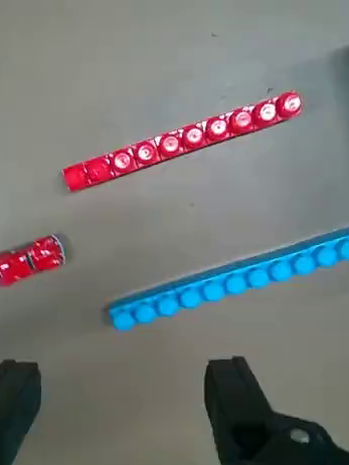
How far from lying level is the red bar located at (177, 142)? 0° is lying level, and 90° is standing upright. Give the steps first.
Ends: right (301, 100); left (64, 182)
Axis, left to right (right, down, forward): x=0.94, y=-0.32, z=0.05
Up: x=0.09, y=0.16, z=-0.98
Result: 1 degree
